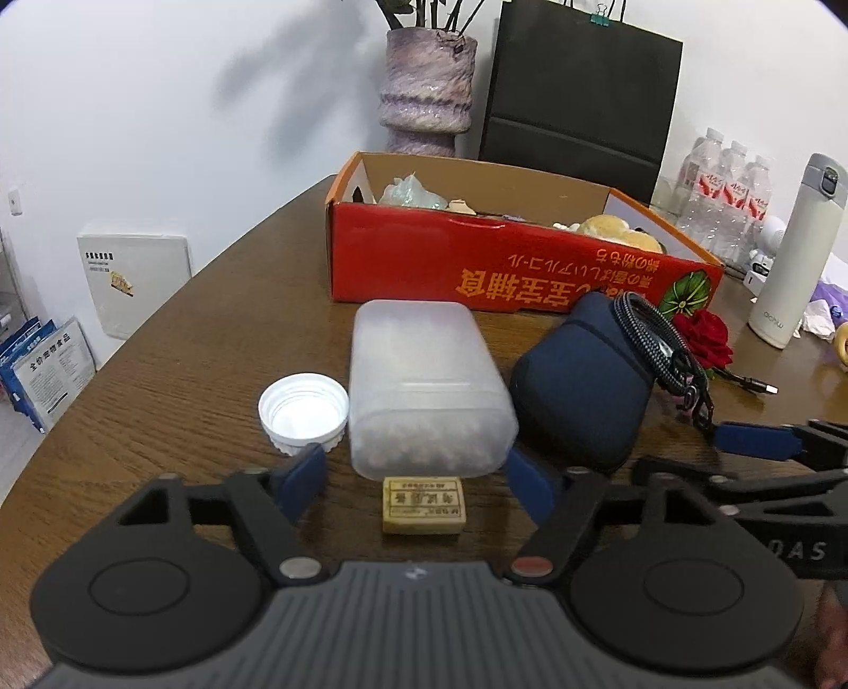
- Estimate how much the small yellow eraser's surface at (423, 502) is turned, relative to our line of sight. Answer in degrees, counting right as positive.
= 8
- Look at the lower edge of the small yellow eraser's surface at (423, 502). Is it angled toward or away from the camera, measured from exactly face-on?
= toward
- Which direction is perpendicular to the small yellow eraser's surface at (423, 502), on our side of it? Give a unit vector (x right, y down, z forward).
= x=0.13, y=-0.70, z=-0.70
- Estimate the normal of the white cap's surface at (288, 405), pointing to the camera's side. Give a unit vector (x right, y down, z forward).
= x=0.11, y=-0.75, z=-0.65
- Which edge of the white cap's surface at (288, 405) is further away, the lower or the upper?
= the upper edge
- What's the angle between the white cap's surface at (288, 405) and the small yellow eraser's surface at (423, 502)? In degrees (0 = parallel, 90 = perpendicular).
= 4 deg
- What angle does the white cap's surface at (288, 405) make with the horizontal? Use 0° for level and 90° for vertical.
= 5 deg
